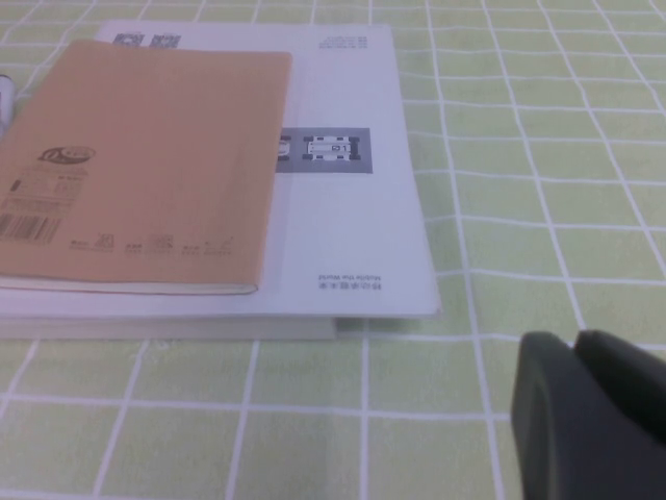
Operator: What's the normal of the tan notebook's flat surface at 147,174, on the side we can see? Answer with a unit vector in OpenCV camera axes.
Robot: [0.05, -0.72, -0.69]
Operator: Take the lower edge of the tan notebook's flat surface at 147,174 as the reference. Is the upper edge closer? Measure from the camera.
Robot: nope
